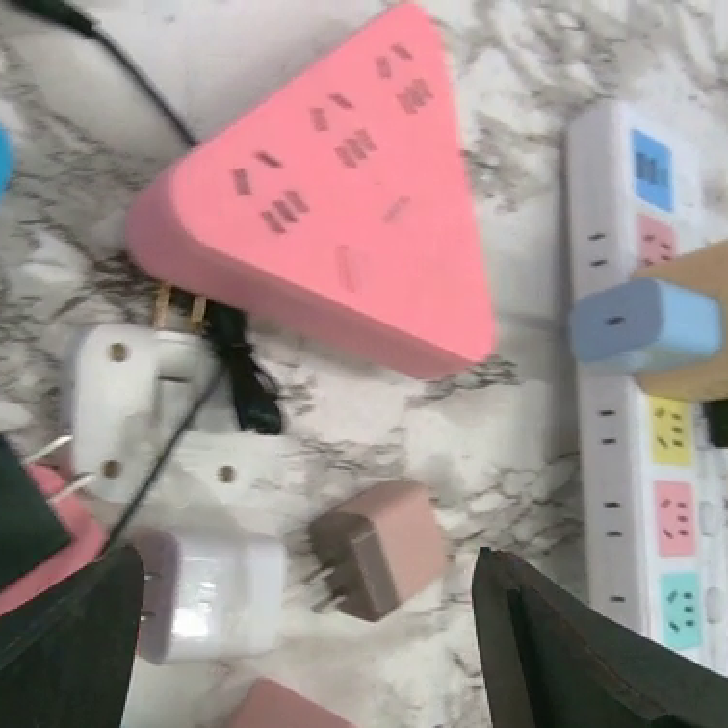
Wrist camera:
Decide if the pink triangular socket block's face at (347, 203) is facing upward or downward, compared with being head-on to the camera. upward
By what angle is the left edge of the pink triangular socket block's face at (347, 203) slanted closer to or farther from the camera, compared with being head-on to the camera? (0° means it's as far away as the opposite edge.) 43 degrees closer to the camera
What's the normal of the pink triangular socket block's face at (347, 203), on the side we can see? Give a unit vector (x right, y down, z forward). [0.65, -0.20, -0.73]
